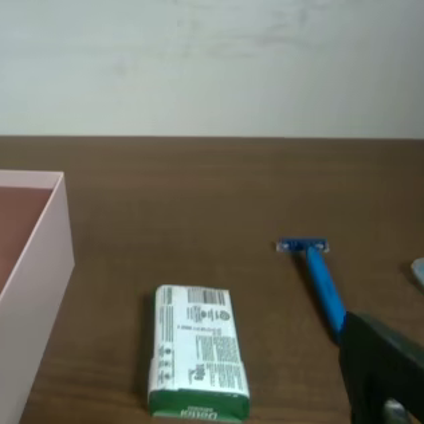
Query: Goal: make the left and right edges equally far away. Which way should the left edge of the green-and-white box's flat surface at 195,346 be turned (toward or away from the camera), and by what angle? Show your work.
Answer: Normal (right, down, forward): [0.08, -0.84, -0.53]
Result: Turn it 6 degrees away from the camera.
